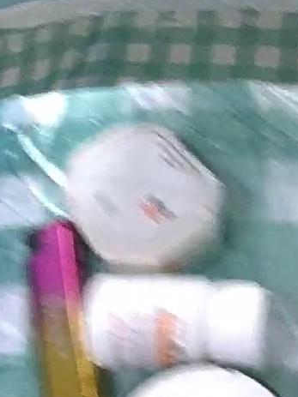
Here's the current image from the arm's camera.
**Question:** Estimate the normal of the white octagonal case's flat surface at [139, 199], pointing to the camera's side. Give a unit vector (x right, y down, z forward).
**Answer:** [-0.23, -0.52, -0.82]

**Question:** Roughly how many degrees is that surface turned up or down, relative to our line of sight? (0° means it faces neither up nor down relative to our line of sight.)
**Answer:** up by 33°

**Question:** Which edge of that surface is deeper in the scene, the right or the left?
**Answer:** the left edge

